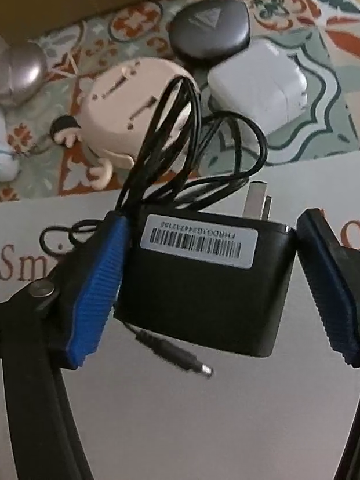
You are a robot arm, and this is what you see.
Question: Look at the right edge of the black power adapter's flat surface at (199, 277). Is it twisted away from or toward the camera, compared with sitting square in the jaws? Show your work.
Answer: Normal (right, down, forward): [-0.32, 0.00, -0.95]
Line between the fingertips: [1.00, 0.02, -0.08]
Result: Toward the camera

